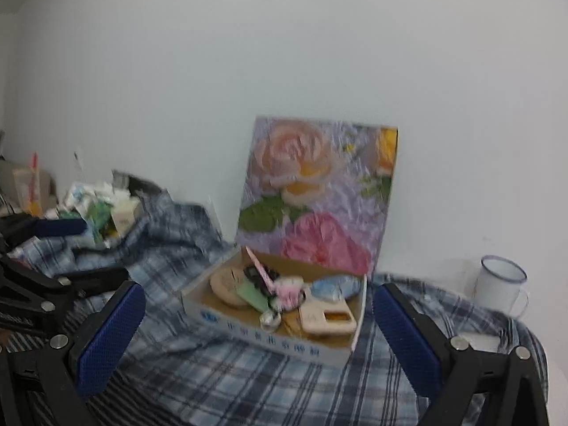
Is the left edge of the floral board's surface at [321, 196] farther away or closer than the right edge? farther away
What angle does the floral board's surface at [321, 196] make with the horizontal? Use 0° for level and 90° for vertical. 76 deg
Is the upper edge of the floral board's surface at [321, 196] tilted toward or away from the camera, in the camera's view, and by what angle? 3 deg away
